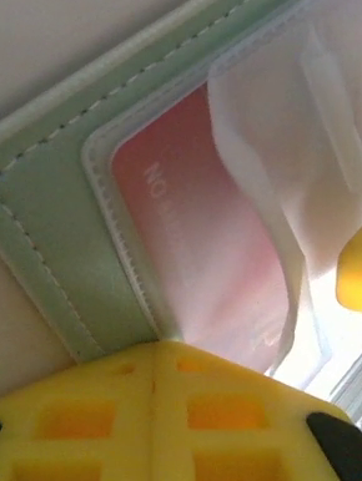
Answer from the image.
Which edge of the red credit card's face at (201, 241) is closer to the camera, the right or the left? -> The left edge.
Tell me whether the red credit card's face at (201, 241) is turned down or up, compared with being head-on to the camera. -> Down.
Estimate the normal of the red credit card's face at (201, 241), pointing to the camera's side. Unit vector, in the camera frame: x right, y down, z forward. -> [0.68, 0.45, -0.58]
